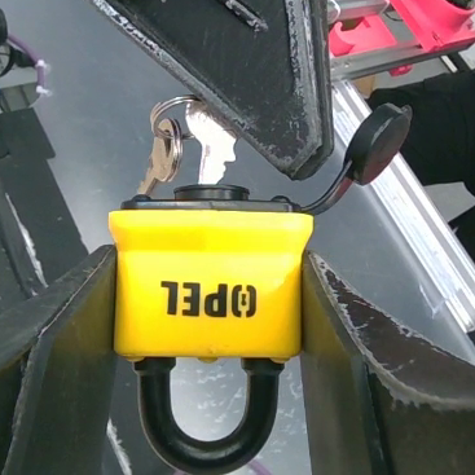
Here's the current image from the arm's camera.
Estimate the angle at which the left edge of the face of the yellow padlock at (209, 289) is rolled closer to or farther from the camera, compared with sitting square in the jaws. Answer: 1 deg closer
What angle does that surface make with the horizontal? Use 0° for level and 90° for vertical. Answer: 30 deg
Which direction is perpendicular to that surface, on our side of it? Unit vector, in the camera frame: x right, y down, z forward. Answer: [0.02, -0.04, -1.00]
